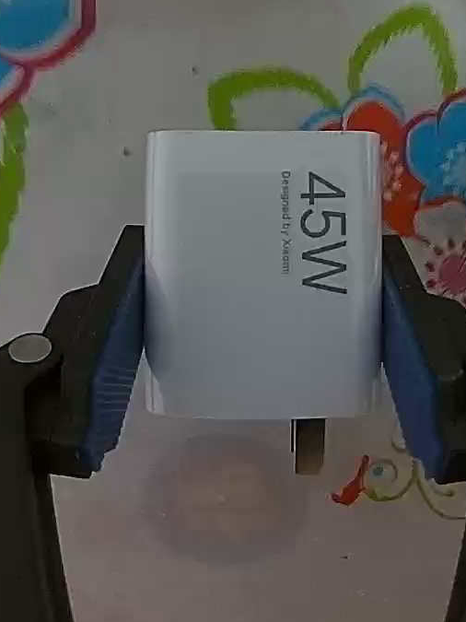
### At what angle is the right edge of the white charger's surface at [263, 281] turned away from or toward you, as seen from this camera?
0°

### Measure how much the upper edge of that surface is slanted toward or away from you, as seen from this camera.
toward by 3°

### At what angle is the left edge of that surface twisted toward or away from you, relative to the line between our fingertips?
away by 1°

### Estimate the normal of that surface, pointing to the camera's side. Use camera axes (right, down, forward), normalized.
x=-0.05, y=0.11, z=-0.99

